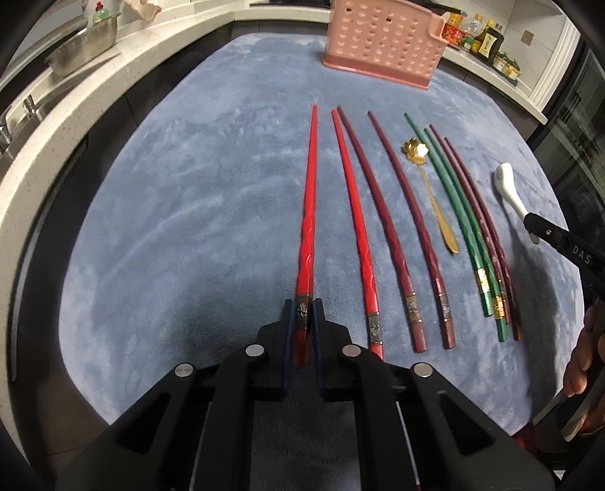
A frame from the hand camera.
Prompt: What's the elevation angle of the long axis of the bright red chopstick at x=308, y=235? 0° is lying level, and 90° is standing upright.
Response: 2°

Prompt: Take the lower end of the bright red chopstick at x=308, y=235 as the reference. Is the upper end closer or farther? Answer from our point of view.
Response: farther

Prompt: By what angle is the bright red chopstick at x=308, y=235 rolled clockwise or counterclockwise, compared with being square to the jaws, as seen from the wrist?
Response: clockwise by 5°

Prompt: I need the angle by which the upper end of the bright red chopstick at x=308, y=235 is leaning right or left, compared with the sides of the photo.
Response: right by 3°

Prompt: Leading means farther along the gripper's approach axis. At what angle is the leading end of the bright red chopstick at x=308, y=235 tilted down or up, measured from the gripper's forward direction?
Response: up by 48°

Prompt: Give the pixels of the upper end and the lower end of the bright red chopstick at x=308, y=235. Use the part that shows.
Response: x=315, y=104 and x=299, y=365

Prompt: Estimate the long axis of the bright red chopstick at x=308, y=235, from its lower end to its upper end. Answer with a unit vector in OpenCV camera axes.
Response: x=0.06, y=-0.89, z=0.45

